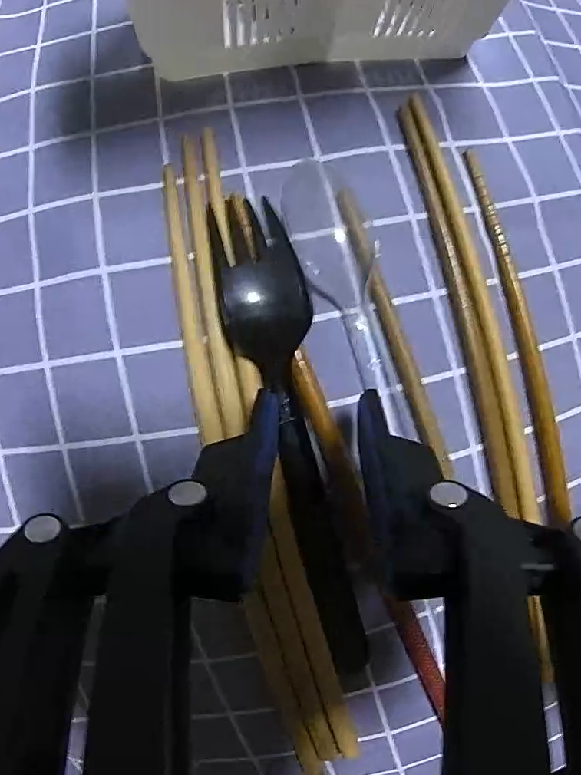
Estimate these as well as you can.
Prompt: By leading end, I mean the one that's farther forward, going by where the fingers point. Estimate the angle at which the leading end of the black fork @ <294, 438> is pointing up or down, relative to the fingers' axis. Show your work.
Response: Ends: upper <245, 197>; lower <352, 674>
Axis, lower to upper (right, down, forward): x=-0.21, y=-0.97, z=-0.09
Fingers: x=0.04, y=-0.46, z=0.89
Result: 68 deg up

